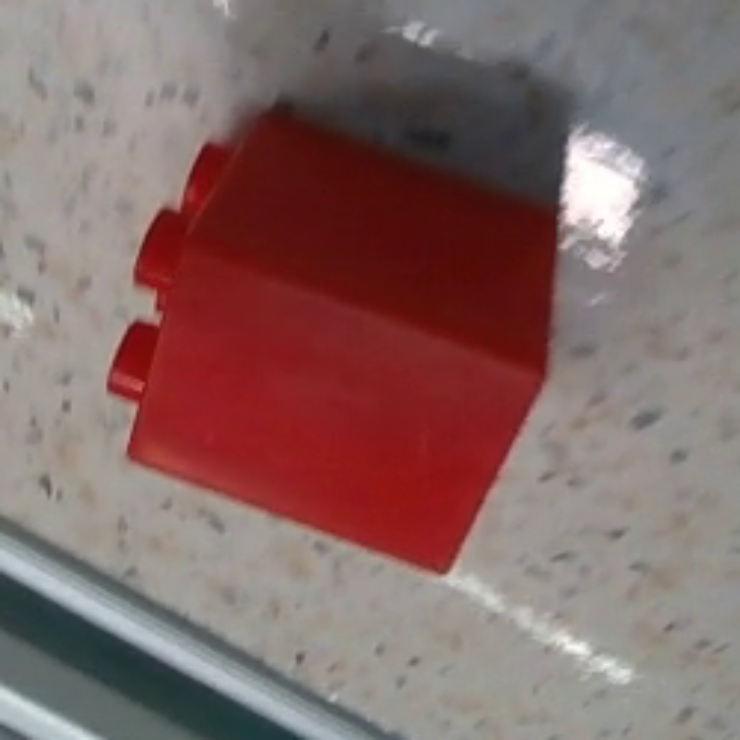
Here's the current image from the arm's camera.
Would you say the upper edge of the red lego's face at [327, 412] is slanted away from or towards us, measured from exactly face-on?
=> towards
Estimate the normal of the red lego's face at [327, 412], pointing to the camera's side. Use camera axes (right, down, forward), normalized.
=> (-0.16, 0.59, -0.79)
